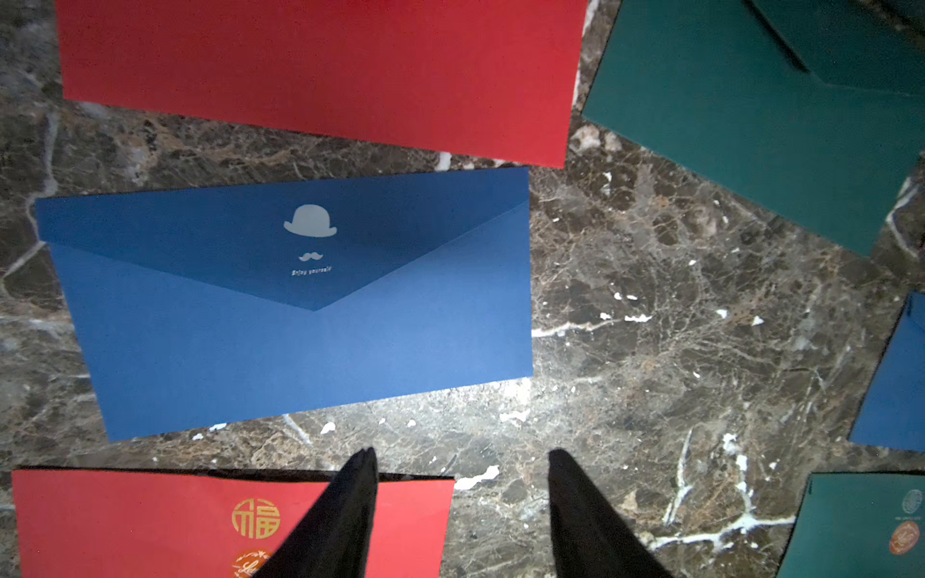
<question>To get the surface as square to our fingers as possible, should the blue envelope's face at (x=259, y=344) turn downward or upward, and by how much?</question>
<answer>Turn it down by 14 deg.</answer>
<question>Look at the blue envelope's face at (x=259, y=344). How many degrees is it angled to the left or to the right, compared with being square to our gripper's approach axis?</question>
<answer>Right by 9 deg.</answer>
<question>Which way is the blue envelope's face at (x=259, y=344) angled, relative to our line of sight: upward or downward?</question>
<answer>Down.</answer>
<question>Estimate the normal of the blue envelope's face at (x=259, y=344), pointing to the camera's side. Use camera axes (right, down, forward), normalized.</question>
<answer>x=0.18, y=0.24, z=-0.95</answer>
